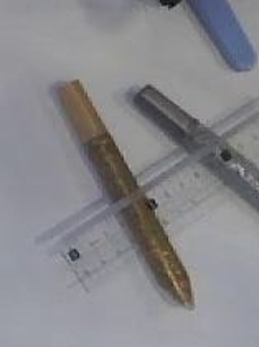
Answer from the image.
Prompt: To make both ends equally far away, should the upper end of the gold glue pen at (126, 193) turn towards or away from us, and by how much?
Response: 0°.

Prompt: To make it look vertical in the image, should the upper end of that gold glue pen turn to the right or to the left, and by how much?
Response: Turn it right by 29°.

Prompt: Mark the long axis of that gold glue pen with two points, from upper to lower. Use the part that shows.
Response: (65, 85) and (190, 307)

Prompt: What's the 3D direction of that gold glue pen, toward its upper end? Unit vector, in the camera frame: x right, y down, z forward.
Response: [-0.46, -0.89, 0.02]

